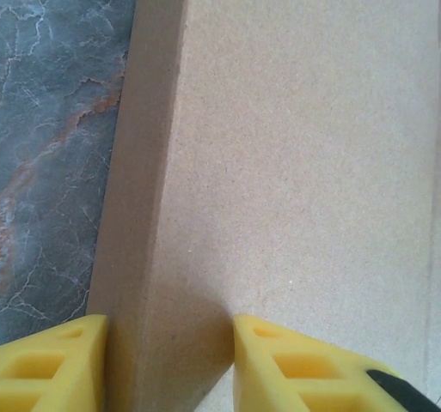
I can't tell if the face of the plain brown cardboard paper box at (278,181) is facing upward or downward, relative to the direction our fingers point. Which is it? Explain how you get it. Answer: Normal (right, down, forward): (0.66, -0.05, -0.75)
Fingers: (-0.14, -0.43, 0.89)
Result: up
